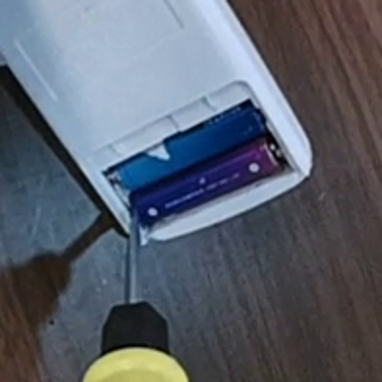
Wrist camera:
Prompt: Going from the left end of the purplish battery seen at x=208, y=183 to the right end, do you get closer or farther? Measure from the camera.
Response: closer

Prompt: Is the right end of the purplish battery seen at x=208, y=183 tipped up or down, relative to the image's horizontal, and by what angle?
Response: up by 23°

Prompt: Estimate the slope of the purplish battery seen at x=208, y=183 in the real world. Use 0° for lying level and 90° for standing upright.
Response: 40°

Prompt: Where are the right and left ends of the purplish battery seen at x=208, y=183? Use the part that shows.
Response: x=279, y=151 and x=135, y=214

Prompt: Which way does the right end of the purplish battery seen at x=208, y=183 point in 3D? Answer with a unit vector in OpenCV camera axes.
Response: x=0.84, y=-0.36, z=-0.40

